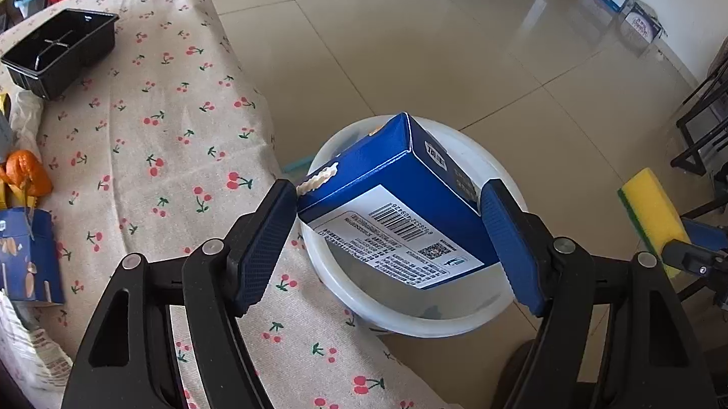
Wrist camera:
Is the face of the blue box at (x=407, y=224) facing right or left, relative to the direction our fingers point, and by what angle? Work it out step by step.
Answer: Normal (right, down, forward): [-0.09, 0.75, -0.65]
Fingers: [0.07, -0.56, 0.83]
Result: left by 2°
